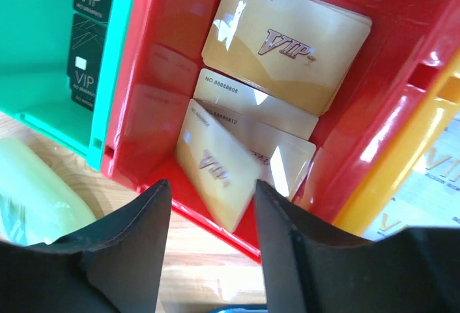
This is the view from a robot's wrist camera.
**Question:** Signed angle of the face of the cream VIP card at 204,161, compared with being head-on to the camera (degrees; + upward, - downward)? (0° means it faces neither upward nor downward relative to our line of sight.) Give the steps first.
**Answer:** Normal (right, down, forward): x=-0.71, y=0.00, z=-0.71
Result: -1

